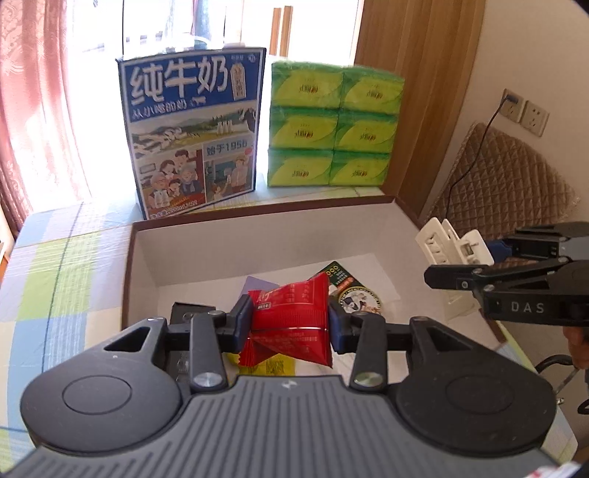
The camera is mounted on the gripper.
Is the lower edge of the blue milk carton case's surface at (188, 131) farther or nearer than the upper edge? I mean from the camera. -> Farther
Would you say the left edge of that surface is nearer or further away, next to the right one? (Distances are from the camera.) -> Nearer
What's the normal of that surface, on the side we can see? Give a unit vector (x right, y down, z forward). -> [0.59, 0.60, -0.53]
